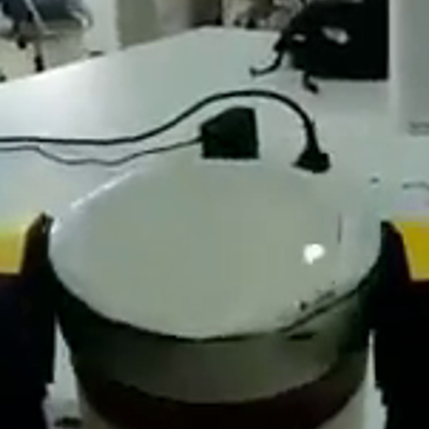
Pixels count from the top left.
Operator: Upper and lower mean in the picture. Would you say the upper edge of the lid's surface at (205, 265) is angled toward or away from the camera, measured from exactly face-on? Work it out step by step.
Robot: Normal (right, down, forward): (0.00, -0.77, -0.64)
Result: Away from the camera.
